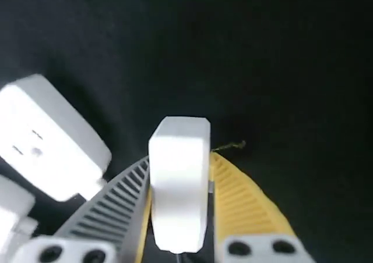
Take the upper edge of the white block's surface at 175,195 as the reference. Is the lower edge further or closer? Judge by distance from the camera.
Further.
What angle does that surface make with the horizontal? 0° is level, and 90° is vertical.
5°.
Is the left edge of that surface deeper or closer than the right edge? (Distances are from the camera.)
Deeper.
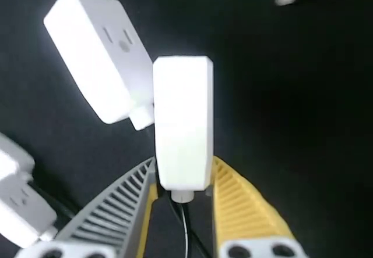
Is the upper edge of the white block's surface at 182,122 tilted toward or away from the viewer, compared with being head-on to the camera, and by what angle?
Toward by 10°.
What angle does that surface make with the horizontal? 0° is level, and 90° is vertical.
15°.
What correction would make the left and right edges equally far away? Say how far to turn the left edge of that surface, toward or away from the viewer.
Turn it toward the viewer by 6°.
